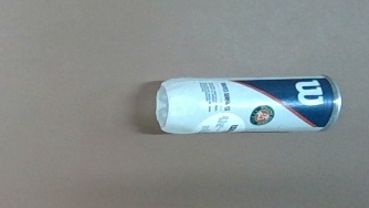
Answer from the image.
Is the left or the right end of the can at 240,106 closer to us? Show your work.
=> Ends: left 156,108; right 340,104
Axis, right to left (right, down, forward): [-0.95, 0.01, -0.30]
Result: Left
